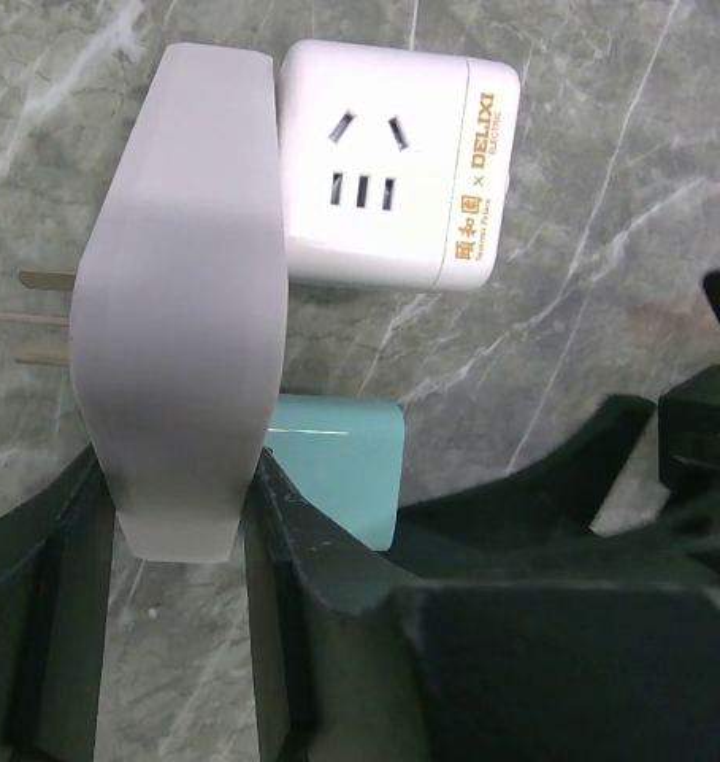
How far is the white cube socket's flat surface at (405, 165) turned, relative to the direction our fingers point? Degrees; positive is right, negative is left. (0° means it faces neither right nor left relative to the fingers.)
3
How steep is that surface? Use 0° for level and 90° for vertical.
25°
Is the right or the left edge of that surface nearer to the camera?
the left edge
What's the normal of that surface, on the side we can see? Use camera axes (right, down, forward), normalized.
(0.27, 0.12, -0.96)
